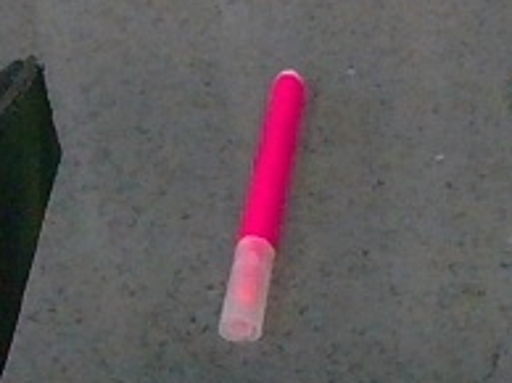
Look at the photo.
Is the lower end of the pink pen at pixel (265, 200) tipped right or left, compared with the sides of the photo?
left

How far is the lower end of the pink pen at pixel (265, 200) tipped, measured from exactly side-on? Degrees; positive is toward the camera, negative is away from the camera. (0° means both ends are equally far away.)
41

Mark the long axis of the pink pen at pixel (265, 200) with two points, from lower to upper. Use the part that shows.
(237, 341) and (290, 70)

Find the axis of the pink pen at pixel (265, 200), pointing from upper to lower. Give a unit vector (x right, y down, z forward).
(-0.15, 0.75, -0.65)

